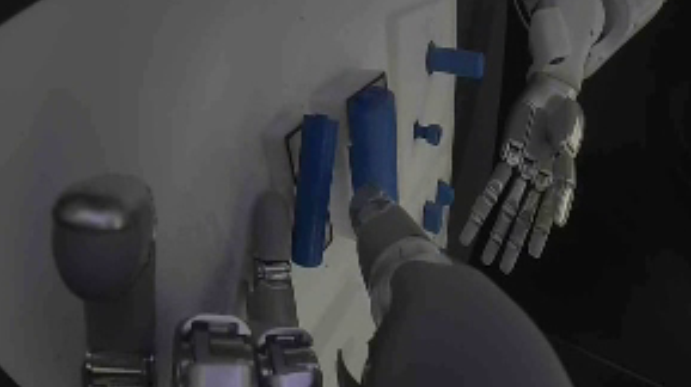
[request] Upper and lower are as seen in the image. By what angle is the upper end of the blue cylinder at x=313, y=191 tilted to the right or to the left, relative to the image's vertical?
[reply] right by 6°
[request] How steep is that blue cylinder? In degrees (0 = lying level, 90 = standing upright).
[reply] 6°
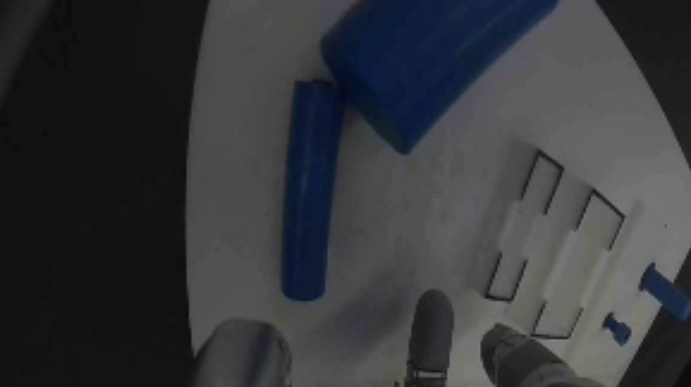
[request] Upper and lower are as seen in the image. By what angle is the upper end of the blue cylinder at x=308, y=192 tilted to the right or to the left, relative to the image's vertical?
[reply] right by 5°
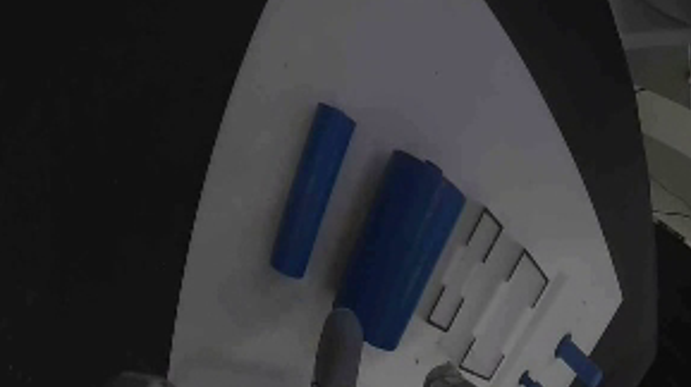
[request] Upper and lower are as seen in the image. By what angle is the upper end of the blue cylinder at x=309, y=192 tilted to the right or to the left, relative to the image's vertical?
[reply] right by 17°
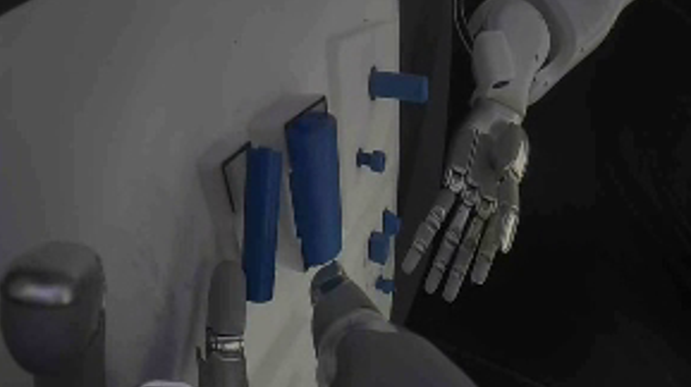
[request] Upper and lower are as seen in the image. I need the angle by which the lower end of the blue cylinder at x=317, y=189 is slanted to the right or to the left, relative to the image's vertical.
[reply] right by 5°
